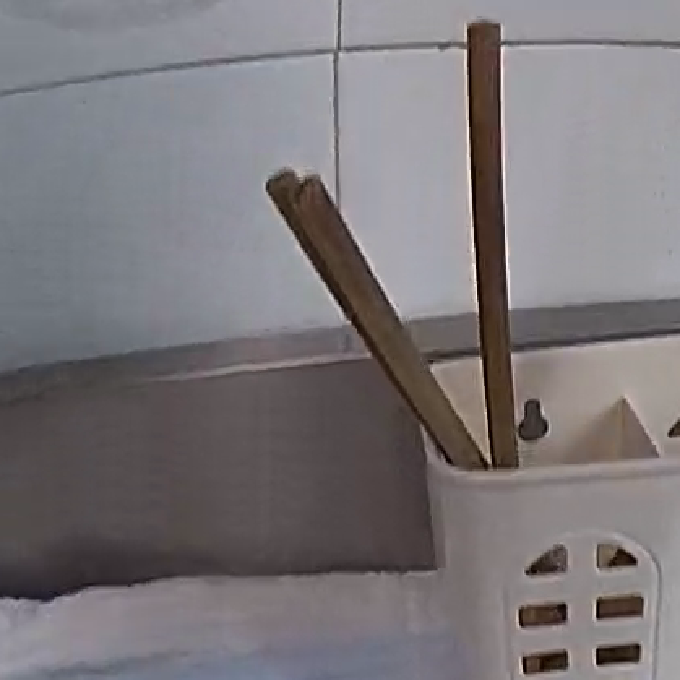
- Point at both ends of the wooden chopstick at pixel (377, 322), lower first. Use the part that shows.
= (477, 474) and (283, 168)
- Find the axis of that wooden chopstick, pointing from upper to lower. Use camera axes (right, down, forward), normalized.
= (0.44, 0.61, 0.65)
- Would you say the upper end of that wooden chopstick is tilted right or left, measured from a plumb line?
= left
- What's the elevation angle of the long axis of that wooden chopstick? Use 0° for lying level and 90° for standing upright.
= 60 degrees
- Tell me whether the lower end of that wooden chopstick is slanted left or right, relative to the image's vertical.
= right
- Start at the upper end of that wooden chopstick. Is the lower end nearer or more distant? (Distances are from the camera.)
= more distant
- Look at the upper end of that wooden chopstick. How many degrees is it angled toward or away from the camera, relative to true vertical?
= toward the camera by 21 degrees
